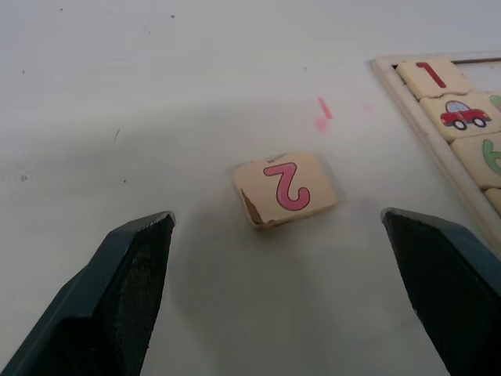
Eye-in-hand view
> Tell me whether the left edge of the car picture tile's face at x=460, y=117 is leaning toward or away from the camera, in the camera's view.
Toward the camera.
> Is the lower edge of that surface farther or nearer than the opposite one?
Nearer.
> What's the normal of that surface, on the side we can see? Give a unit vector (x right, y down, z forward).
x=0.11, y=-0.52, z=-0.85
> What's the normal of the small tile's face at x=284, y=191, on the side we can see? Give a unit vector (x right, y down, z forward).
x=0.10, y=-0.55, z=-0.83
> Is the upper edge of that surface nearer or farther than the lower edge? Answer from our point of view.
Farther.
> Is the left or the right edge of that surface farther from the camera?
The right edge.
